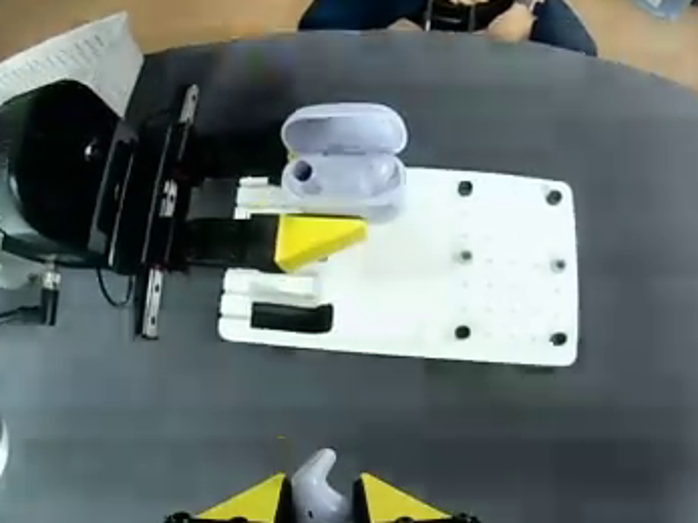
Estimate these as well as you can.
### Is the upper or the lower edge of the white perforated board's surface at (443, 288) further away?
upper

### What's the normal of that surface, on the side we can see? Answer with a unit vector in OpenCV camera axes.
[-0.12, -0.27, -0.96]

